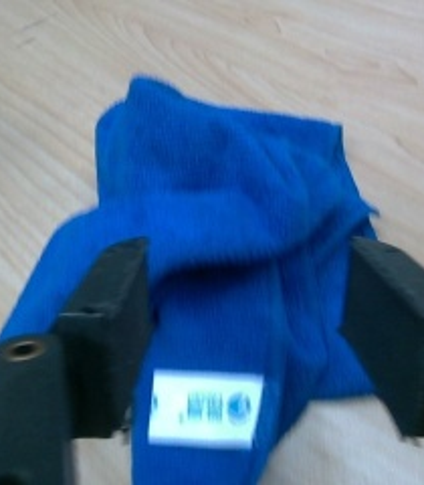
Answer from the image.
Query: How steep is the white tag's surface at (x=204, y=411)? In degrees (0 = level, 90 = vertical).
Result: 16°
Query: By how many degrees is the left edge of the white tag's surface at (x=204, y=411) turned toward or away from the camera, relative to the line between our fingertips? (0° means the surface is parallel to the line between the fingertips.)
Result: 7° away
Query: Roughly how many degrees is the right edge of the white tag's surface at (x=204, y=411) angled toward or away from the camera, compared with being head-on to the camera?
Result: 7° toward
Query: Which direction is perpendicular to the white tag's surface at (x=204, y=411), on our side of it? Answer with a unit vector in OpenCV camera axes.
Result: (-0.11, -0.34, -0.93)
